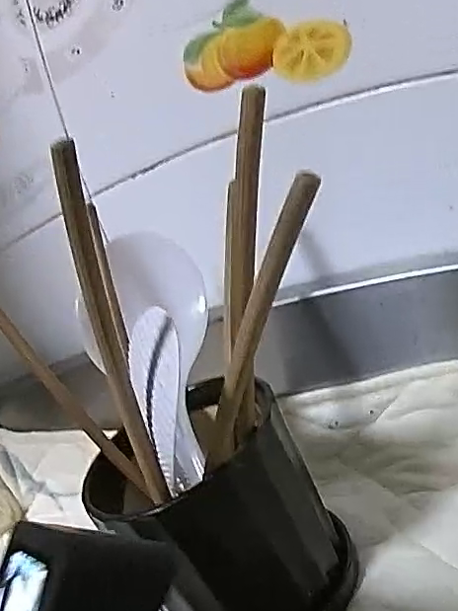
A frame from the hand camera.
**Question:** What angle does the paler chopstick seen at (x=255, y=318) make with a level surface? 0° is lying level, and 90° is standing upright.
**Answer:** 51°

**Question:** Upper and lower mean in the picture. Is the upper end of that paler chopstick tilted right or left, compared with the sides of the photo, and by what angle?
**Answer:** 18° right

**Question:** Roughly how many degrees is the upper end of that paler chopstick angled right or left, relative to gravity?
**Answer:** 35° right

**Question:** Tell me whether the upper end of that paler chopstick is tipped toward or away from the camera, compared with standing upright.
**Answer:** Toward the camera

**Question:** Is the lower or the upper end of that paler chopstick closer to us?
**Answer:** The upper end

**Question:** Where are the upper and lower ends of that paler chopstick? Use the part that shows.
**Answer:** (x=309, y=172) and (x=214, y=468)

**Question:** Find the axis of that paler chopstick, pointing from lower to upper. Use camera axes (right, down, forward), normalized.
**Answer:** x=0.22, y=-0.83, z=-0.52

